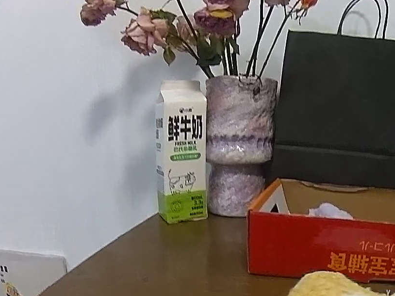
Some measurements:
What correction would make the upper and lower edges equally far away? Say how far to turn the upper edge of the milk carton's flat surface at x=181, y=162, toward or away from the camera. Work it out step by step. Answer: Normal (right, down, forward): (0.29, 0.05, -0.95)
Result: Turn it 5 degrees away from the camera
